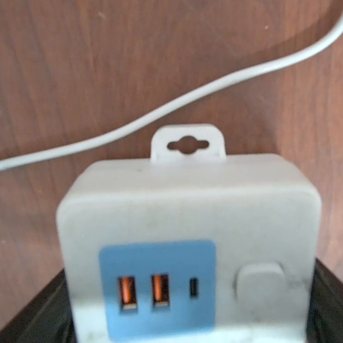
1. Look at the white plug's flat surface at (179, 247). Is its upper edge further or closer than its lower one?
closer
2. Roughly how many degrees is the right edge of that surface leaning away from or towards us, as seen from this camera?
0°
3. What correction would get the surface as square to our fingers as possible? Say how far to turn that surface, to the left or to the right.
turn it left by 4°
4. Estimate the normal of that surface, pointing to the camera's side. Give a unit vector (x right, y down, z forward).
(-0.04, 0.32, -0.95)
